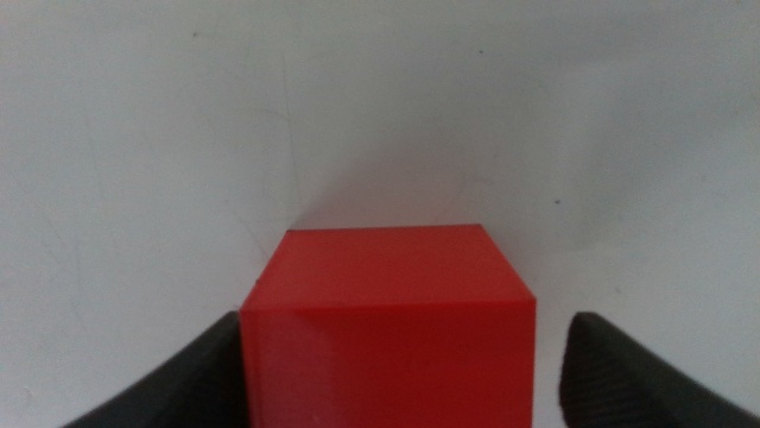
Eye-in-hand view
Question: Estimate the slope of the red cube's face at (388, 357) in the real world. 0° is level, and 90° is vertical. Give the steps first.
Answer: Normal (right, down, forward): x=0.05, y=0.23, z=-0.97
Up: x=0.03, y=0.22, z=-0.97
Result: 1 deg

